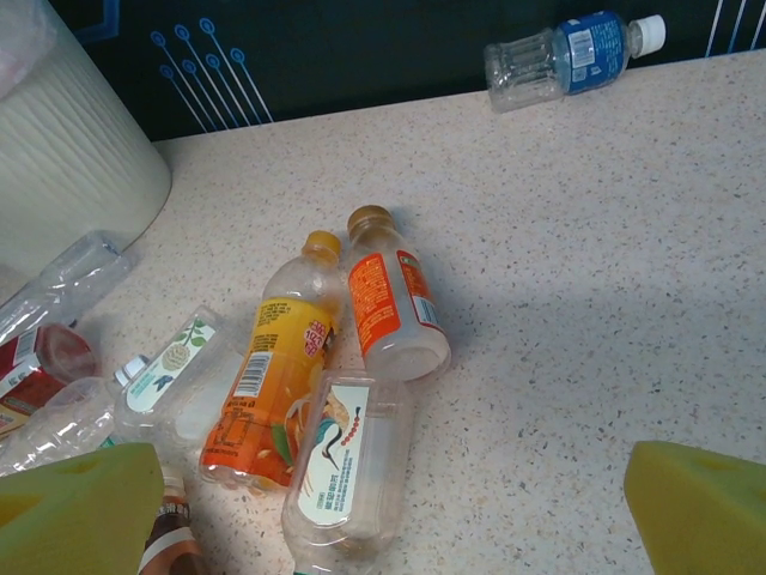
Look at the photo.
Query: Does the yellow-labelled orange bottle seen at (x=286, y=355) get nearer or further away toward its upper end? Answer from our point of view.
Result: Further away.
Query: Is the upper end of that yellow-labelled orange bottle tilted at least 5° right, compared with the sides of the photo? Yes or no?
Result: Yes.
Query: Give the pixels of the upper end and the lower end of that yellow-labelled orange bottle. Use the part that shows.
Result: (x=328, y=232) and (x=239, y=490)
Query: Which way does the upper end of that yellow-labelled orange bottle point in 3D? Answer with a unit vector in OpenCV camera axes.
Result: x=0.18, y=-0.78, z=0.60
